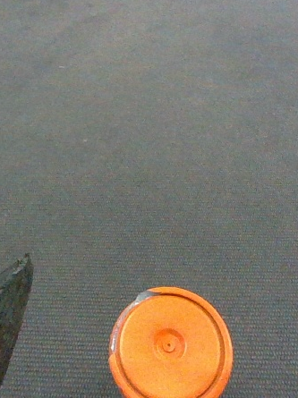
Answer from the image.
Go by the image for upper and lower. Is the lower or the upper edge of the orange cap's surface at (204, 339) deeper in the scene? upper
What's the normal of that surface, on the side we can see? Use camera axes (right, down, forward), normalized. [-0.01, -0.62, -0.78]
